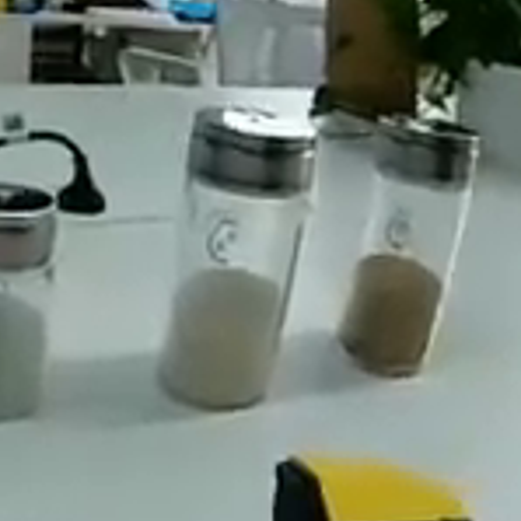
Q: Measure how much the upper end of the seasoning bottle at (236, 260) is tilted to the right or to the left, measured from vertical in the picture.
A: To the right by 8 degrees
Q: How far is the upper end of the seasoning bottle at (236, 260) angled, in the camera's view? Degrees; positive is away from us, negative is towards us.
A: -20
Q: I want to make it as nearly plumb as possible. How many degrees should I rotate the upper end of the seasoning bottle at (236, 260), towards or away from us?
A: Turn it towards us by 1 degree
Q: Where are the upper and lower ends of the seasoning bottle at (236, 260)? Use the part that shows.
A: (252, 110) and (210, 408)
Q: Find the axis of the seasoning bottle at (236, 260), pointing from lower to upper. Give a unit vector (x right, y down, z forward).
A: x=0.13, y=-0.93, z=-0.33
